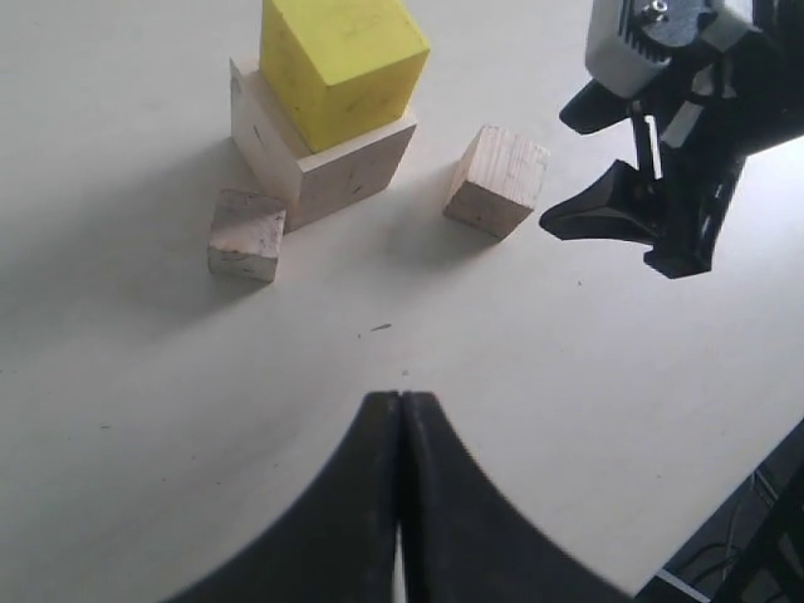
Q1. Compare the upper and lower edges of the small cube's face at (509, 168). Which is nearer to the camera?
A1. The lower edge.

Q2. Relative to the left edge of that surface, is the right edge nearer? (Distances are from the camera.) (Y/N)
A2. N

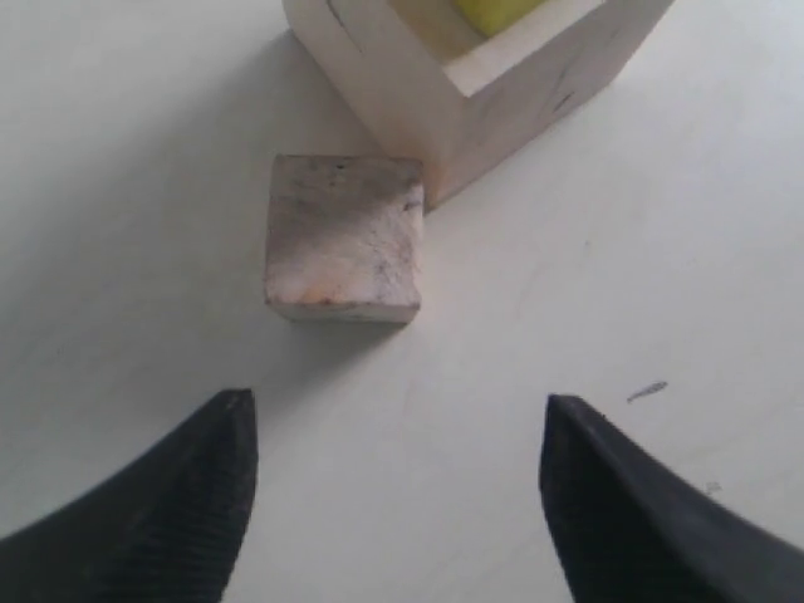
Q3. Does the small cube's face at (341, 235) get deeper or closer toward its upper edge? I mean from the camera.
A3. Deeper.

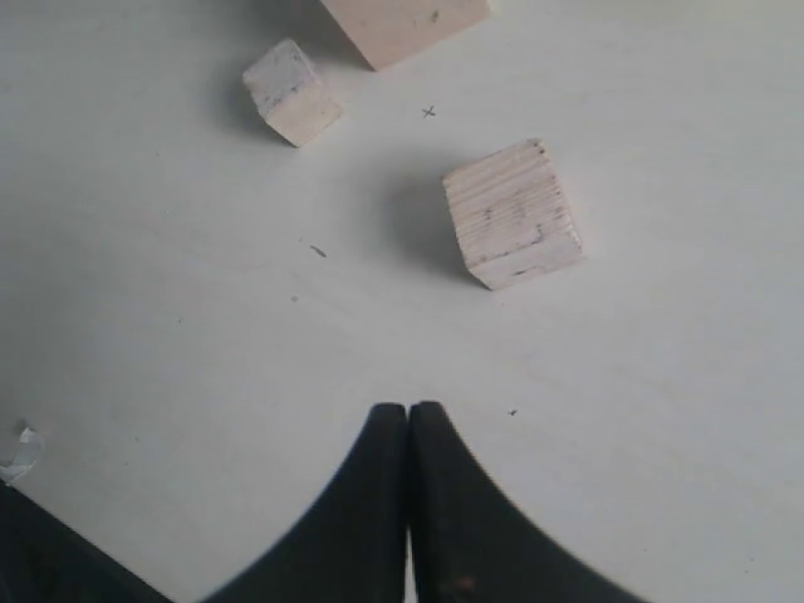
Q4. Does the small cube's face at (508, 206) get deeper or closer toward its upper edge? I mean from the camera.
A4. Deeper.

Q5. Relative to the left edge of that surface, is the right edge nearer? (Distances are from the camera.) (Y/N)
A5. Y

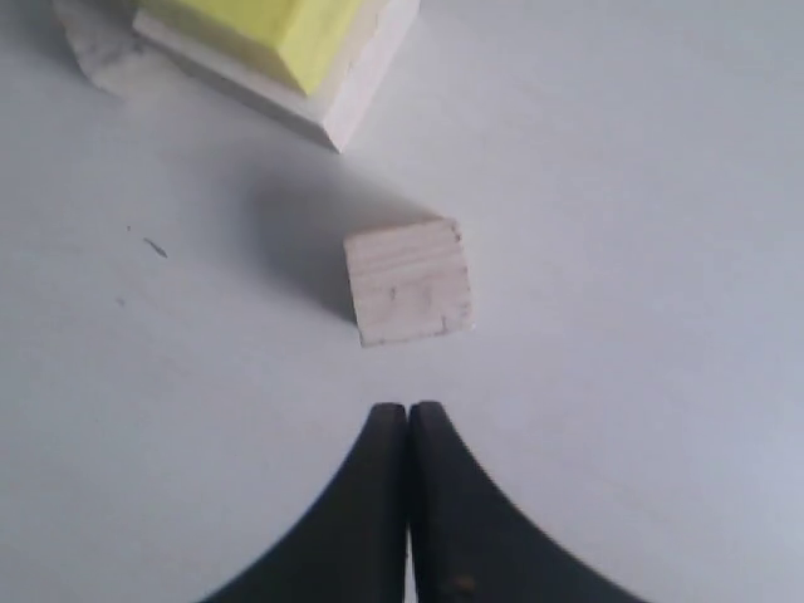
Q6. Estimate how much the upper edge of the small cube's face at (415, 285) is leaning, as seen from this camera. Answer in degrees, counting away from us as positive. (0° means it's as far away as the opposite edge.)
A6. -3

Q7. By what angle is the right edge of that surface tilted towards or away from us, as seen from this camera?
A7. 1 deg away from us.

